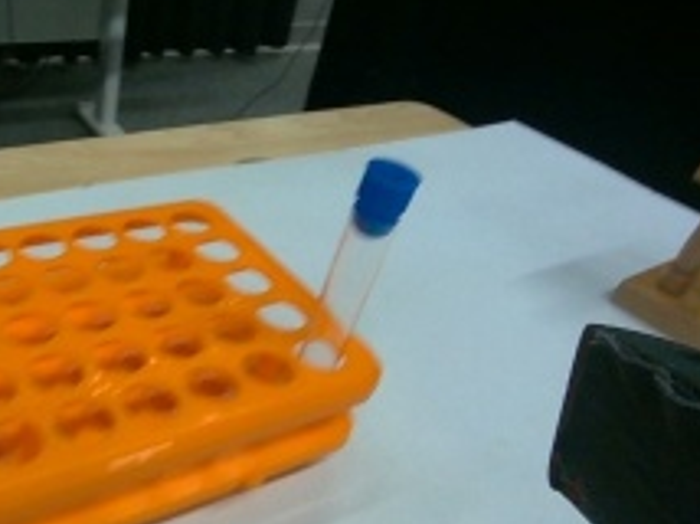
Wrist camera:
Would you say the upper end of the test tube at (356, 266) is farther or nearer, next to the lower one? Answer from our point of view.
Nearer
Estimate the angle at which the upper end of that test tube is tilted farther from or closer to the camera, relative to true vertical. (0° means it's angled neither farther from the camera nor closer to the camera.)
Closer to the camera by 1 degree
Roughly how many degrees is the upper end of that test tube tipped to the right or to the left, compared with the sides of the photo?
To the right by 19 degrees
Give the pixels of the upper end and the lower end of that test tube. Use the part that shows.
(393, 160) and (321, 367)
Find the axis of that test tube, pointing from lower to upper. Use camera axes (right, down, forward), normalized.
x=0.26, y=-0.81, z=-0.52
